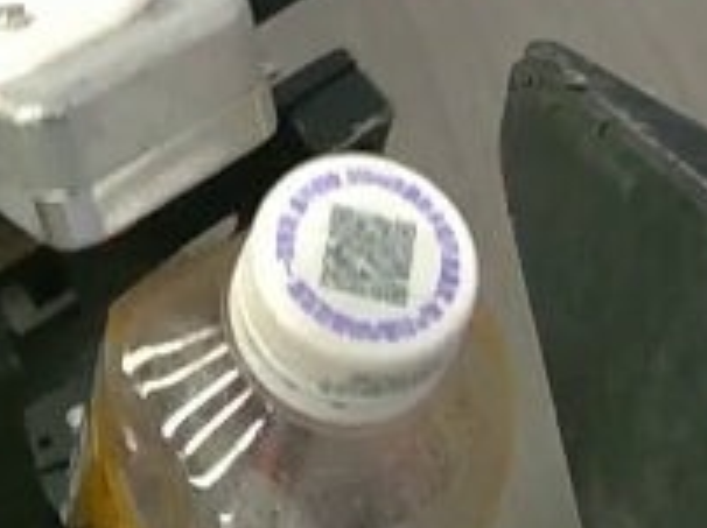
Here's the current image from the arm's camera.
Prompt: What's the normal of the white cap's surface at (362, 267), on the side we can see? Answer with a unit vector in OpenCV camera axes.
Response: x=0.14, y=-0.38, z=-0.92

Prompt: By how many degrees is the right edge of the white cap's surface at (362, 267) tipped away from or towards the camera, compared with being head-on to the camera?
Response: 9° away.

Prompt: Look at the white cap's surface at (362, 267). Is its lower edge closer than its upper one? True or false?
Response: True.

